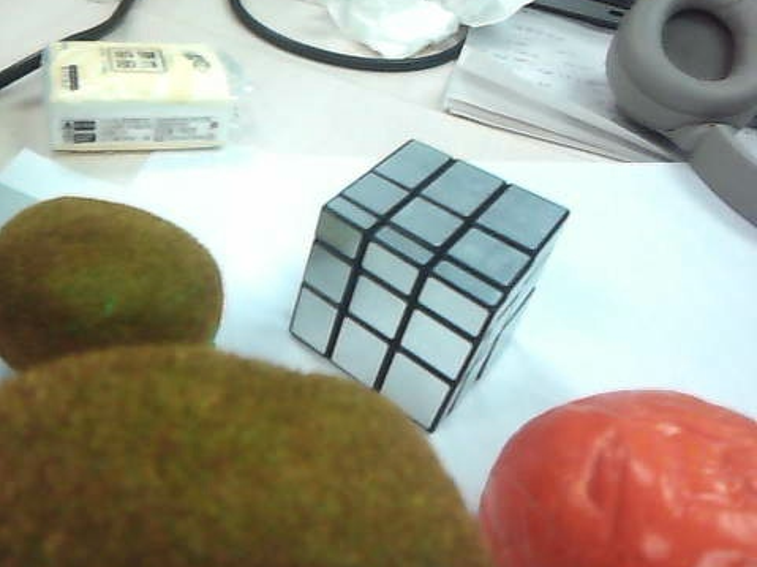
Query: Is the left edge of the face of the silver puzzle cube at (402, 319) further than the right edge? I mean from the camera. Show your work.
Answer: Normal (right, down, forward): x=-0.50, y=0.47, z=-0.72
Result: Yes.
